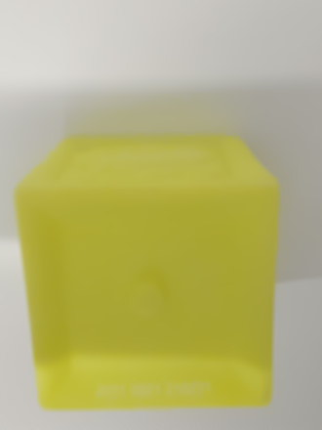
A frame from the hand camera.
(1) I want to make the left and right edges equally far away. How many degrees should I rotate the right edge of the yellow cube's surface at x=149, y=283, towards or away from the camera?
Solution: turn it 4° towards the camera
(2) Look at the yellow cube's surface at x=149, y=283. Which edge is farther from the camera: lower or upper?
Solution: lower
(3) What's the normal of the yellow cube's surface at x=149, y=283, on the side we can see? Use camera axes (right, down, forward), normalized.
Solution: (0.08, 0.34, -0.94)
